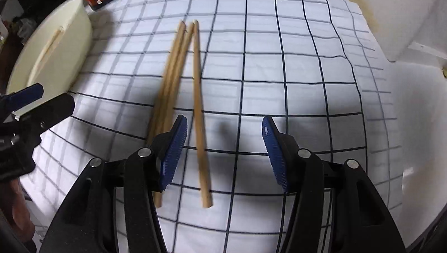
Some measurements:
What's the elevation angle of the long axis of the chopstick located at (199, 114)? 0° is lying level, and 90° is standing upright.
0°

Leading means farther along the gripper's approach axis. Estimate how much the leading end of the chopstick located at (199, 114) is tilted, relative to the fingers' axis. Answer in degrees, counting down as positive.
-44

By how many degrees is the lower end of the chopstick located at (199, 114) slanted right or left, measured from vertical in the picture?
3° right

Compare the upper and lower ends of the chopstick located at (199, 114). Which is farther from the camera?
upper

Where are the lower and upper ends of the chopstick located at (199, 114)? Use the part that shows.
(207, 207) and (196, 20)

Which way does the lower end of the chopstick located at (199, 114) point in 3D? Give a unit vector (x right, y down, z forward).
(0.11, 0.95, -0.28)

